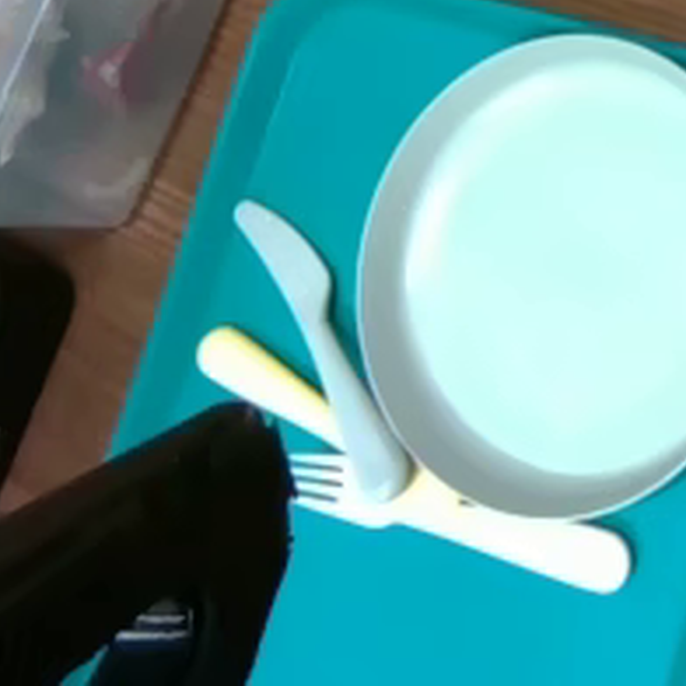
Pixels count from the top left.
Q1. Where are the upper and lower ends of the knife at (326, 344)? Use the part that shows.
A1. (262, 193) and (391, 497)

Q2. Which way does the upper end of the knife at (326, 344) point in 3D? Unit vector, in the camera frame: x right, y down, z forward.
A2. [-0.33, -0.72, 0.61]

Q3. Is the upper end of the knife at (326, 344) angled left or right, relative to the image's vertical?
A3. left

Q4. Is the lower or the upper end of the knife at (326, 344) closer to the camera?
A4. the lower end

